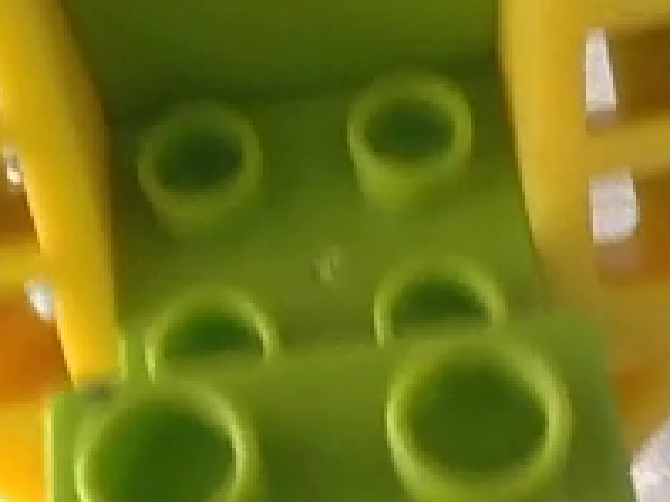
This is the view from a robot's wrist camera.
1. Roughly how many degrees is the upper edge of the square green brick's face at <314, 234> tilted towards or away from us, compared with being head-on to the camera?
Away from us by 25°.
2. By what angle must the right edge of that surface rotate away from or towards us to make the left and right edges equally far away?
Turn it away from us by 7°.
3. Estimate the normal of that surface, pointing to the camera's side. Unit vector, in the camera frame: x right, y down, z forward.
x=-0.09, y=-0.41, z=-0.91
